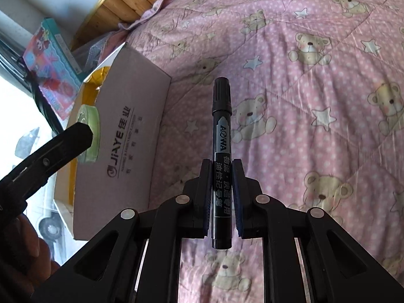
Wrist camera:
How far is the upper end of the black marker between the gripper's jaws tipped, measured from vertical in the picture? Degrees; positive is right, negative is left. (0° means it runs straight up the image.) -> 0
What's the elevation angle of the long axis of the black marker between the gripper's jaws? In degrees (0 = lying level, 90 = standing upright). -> 7°
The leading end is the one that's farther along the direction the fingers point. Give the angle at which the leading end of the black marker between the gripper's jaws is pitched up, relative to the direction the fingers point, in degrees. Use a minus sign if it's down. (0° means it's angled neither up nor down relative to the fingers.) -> 41
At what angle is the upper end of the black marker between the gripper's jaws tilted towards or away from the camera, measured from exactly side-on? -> 24° away
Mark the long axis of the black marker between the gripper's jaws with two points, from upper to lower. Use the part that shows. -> <222, 77> and <221, 249>
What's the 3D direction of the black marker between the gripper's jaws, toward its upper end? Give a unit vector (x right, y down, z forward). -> (0.05, -0.92, 0.39)
